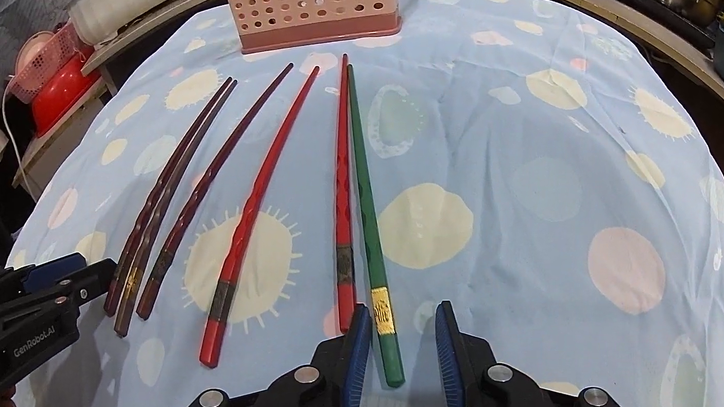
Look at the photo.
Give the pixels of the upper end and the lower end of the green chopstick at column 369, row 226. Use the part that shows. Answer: column 349, row 64 and column 396, row 387
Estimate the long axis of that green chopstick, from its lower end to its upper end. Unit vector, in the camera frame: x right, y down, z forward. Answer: [-0.10, -0.76, 0.64]
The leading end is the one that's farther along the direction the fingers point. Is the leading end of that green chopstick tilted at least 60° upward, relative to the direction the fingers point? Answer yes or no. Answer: No
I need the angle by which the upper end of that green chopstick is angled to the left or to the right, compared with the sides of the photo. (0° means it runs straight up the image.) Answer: Left by 8°
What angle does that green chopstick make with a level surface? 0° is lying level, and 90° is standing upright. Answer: 1°
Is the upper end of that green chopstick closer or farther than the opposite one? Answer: Farther
